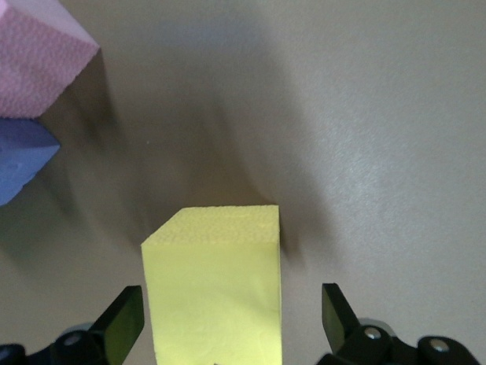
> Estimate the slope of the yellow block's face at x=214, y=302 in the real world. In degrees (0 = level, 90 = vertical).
1 degree
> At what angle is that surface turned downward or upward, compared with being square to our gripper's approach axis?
downward by 4 degrees
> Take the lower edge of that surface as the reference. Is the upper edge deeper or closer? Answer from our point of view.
closer
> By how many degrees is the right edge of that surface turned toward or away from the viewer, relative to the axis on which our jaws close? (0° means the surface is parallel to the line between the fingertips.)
toward the viewer by 5 degrees
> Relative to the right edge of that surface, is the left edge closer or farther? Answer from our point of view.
farther
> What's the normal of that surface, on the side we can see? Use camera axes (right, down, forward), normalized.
(-0.11, 0.20, -0.97)
